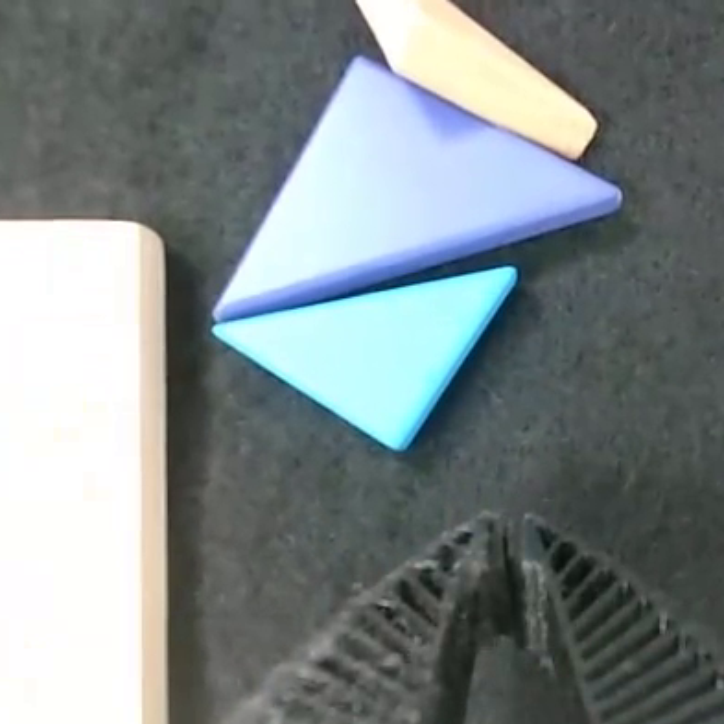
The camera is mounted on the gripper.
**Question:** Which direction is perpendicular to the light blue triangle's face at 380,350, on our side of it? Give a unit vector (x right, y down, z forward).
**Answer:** [-0.19, -0.13, -0.97]

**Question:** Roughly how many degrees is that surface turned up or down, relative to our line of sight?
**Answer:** Up by 8 deg.

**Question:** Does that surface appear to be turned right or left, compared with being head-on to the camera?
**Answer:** Left.

